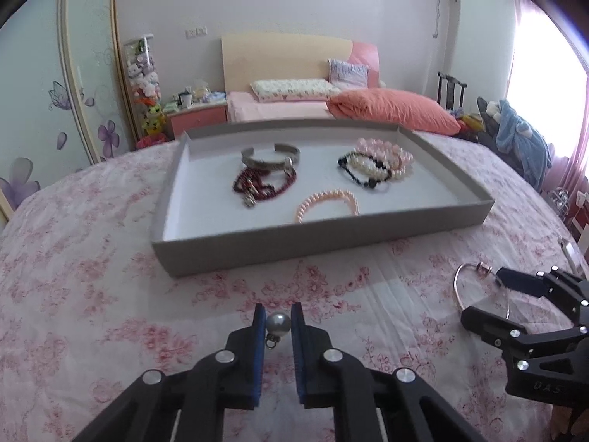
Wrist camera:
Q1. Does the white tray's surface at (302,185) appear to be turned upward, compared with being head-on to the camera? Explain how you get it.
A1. Normal (right, down, forward): (0.05, -0.73, -0.68)
Result: Yes.

